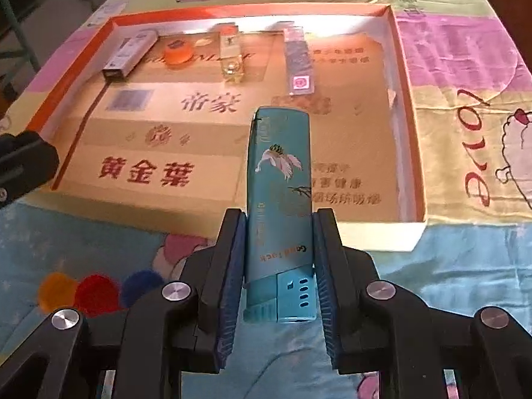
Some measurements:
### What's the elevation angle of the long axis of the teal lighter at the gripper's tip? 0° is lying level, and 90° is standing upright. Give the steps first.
Ends: upper 277,107; lower 280,321
Axis, lower to upper (right, down, forward): x=0.00, y=-0.92, z=0.39
Up: x=-0.12, y=-0.54, z=-0.84
Result: 10 deg.

